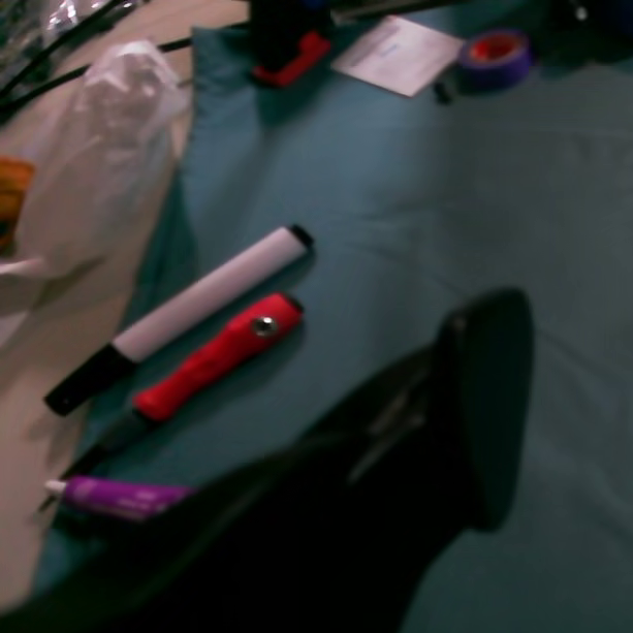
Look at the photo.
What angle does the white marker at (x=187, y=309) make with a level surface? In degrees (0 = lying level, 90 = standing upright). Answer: 0°
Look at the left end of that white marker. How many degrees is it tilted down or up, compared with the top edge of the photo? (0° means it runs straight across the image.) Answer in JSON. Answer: {"direction": "down", "degrees": 35}
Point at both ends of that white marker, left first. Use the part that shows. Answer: (x=49, y=408) and (x=304, y=229)
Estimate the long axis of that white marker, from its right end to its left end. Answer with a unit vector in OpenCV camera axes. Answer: x=-0.75, y=0.66, z=0.04
